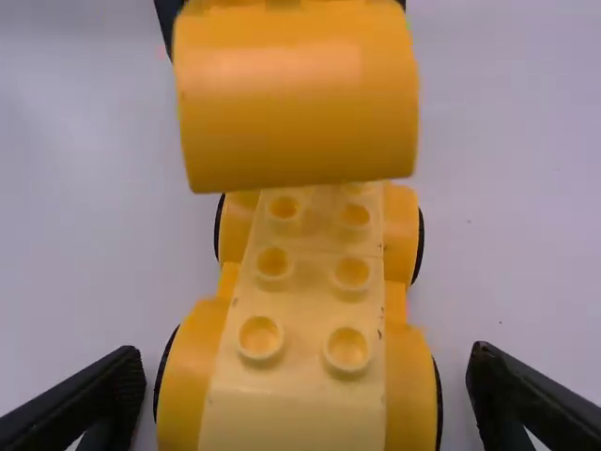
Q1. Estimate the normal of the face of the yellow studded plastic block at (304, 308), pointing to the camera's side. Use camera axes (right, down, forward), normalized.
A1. [0.05, -0.61, -0.79]

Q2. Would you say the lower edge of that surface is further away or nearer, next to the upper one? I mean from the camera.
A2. nearer

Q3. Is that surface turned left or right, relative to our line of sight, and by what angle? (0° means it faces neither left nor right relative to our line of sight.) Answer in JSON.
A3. {"direction": "right", "degrees": 4}

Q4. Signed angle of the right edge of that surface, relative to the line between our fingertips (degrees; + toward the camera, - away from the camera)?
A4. -4

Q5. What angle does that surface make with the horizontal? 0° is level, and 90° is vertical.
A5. 3°

